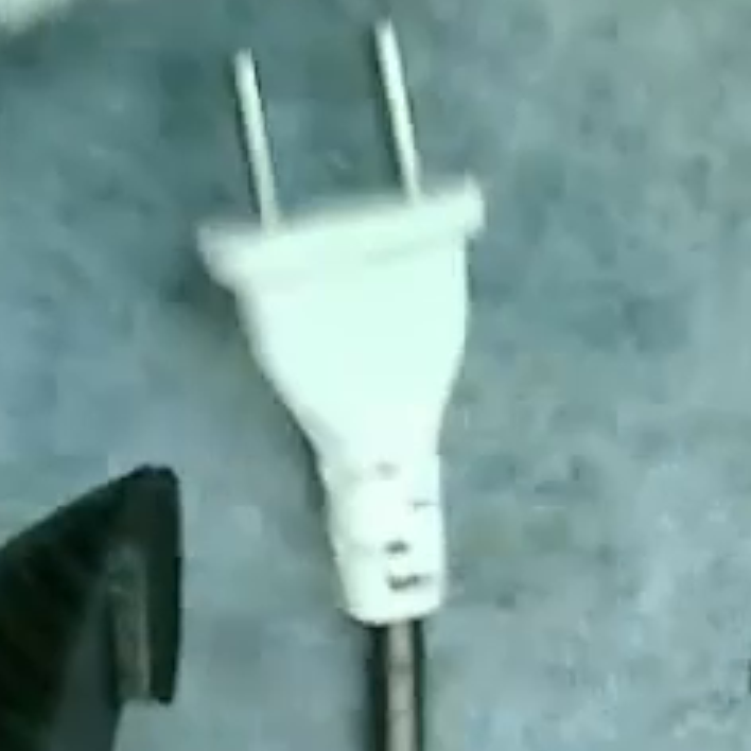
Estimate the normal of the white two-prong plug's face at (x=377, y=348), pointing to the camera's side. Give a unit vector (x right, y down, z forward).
[0.27, 0.24, -0.93]
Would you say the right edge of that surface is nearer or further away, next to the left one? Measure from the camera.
further away
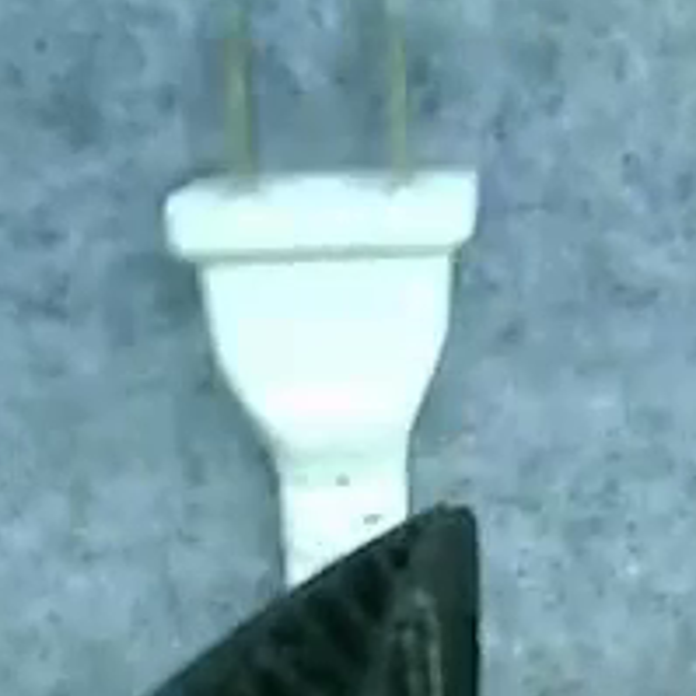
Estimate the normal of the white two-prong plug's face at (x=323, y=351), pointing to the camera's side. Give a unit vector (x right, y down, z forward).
[-0.04, 0.35, -0.94]
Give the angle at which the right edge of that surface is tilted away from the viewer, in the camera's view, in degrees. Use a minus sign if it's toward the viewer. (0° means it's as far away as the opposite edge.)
-3
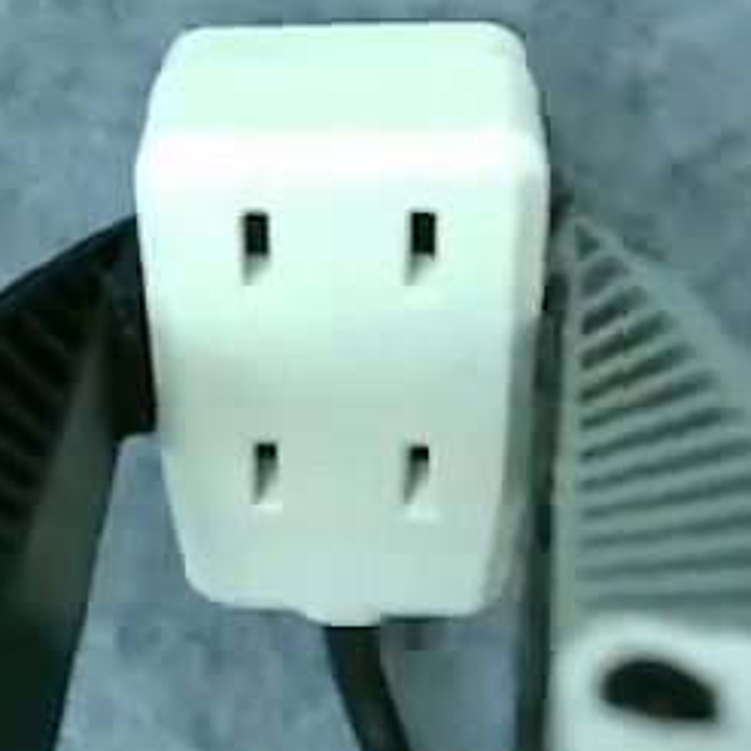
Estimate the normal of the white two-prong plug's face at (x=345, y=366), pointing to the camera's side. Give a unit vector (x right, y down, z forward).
[-0.04, 0.61, -0.79]
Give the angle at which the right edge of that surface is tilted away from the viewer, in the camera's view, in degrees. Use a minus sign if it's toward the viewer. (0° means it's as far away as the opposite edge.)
-4
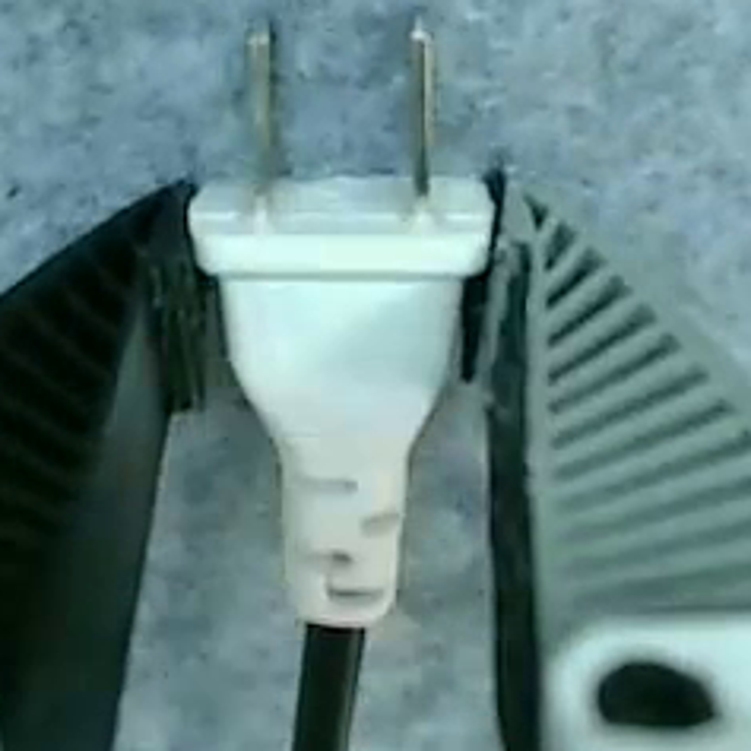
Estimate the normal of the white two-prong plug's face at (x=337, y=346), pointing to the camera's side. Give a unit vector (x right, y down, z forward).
[0.02, 0.61, -0.79]
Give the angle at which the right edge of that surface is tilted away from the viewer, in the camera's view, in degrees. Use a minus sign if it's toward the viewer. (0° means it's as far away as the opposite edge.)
0
